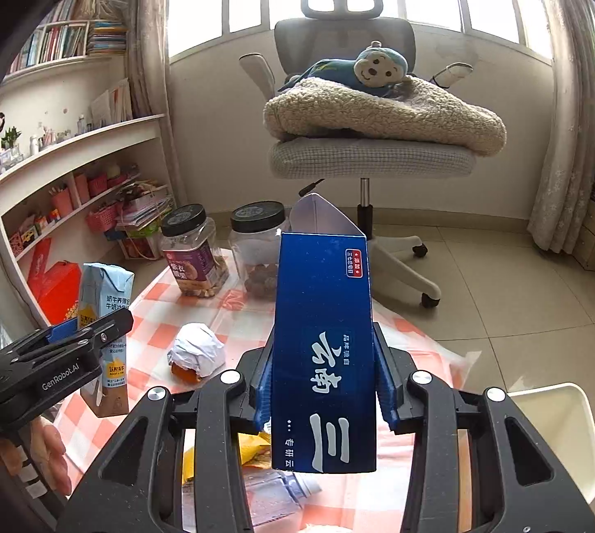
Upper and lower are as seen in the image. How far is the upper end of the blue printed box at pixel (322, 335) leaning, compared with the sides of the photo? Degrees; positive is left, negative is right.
1
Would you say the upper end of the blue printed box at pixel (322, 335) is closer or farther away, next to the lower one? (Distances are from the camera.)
farther away
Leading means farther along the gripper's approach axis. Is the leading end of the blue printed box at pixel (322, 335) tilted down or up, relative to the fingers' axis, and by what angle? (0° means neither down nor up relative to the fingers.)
up by 50 deg
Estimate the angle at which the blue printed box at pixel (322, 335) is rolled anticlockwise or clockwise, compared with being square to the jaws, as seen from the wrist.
anticlockwise by 1 deg
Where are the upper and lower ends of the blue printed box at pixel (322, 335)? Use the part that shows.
(321, 193) and (325, 474)
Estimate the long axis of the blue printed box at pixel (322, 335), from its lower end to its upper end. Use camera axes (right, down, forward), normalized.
(0.03, -0.90, 0.43)
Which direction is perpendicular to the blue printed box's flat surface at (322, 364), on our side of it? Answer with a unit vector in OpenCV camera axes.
(-0.03, -0.43, -0.90)
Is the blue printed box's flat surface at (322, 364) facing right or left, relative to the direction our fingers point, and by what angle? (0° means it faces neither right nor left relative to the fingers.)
right by 6 deg
